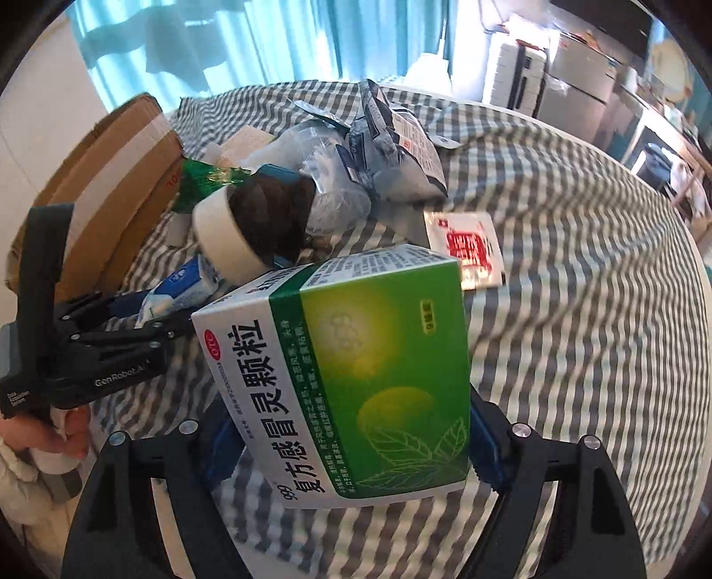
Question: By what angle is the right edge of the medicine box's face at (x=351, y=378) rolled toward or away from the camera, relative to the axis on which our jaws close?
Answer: 2 deg toward the camera

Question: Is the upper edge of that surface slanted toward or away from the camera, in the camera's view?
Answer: toward the camera

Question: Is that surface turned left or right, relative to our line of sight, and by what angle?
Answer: 4 deg left

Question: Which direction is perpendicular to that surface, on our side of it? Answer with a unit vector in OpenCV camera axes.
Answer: x=-0.04, y=0.19, z=-0.98

